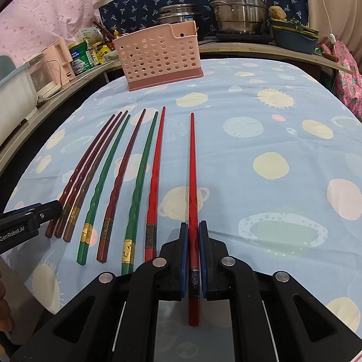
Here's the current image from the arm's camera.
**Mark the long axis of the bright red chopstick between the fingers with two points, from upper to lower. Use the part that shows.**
<192, 112> and <194, 326>

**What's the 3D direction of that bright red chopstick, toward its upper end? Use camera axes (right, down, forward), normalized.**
[0.04, -0.73, 0.68]

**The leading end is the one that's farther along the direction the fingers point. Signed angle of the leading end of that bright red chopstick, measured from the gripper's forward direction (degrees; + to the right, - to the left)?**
-1

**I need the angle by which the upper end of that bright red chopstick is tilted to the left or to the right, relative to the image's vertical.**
0 deg

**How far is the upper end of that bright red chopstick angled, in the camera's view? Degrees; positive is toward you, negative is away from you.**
-47

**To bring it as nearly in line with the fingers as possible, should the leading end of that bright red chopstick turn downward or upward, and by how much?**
turn it down by 34 deg

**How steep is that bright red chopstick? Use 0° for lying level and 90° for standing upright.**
4 deg

